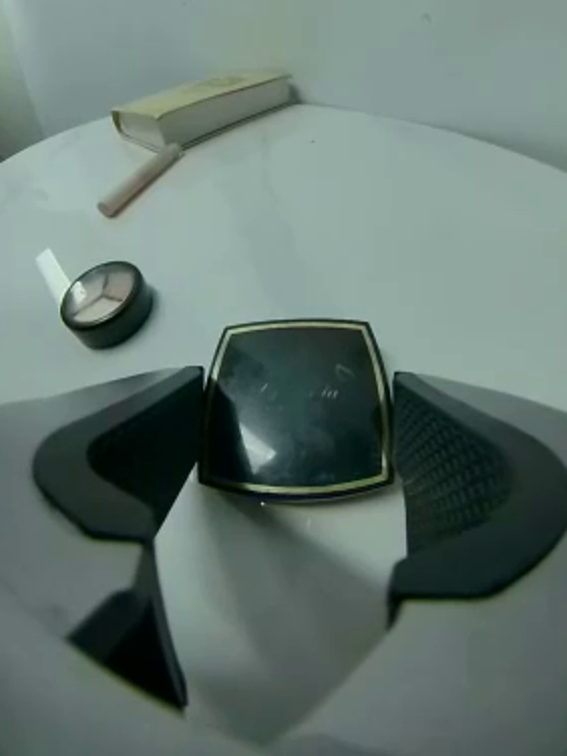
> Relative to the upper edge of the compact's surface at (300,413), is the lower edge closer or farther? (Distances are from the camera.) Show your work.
Normal (right, down, forward): [-0.10, -0.40, -0.91]
Result: closer
